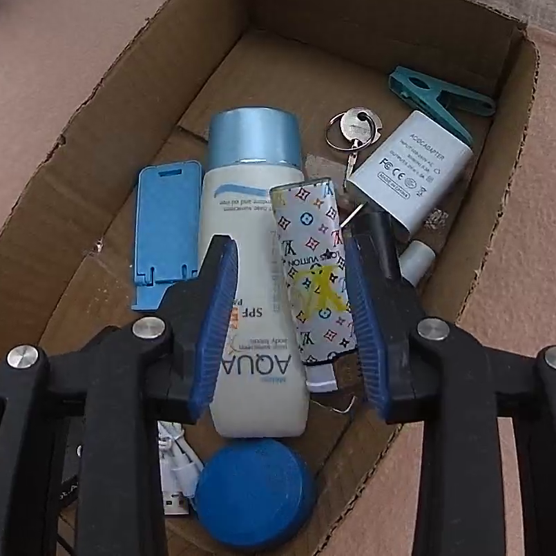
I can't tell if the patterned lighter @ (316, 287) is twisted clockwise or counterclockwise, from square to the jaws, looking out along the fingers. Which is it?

counterclockwise

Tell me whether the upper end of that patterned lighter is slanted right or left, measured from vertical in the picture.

left

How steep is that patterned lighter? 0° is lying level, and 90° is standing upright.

13°

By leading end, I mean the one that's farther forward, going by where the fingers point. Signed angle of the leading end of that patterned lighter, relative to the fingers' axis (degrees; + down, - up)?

-59

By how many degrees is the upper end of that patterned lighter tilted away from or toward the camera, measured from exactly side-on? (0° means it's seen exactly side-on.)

5° toward the camera

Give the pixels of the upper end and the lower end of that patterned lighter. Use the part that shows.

(301, 181) and (331, 392)

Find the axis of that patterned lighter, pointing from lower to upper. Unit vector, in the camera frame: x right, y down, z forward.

[-0.13, -0.99, -0.05]

